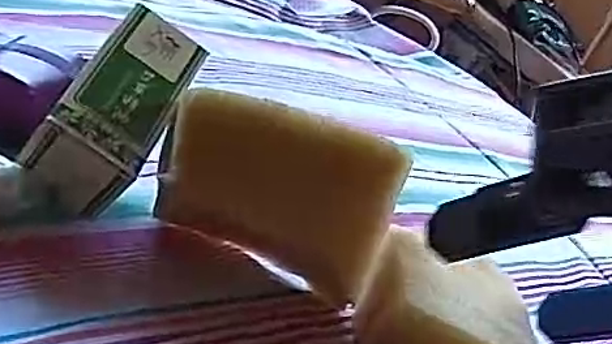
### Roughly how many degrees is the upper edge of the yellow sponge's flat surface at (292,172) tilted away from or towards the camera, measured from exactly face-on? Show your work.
Normal (right, down, forward): x=0.29, y=-0.21, z=-0.93
Result: 13 degrees away

